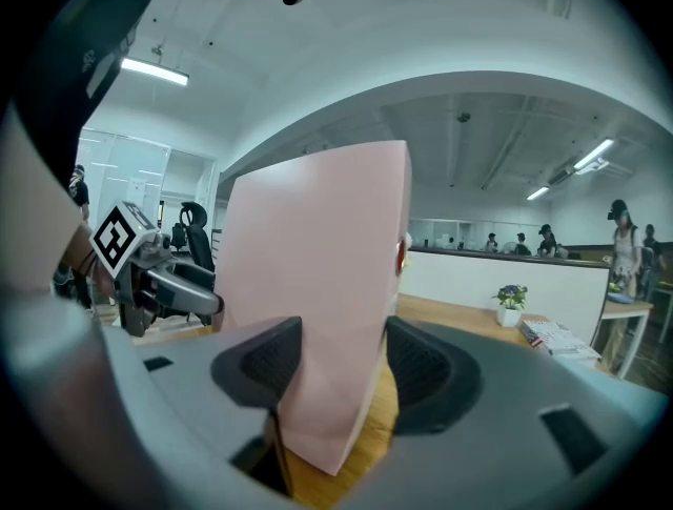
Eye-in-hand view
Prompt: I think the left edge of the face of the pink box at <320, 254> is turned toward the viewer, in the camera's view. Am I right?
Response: no

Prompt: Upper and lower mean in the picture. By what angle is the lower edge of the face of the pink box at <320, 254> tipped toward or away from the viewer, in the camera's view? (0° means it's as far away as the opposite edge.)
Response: toward by 7 degrees

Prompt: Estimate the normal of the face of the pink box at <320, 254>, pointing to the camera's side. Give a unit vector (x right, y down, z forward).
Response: (-0.46, -0.10, -0.88)

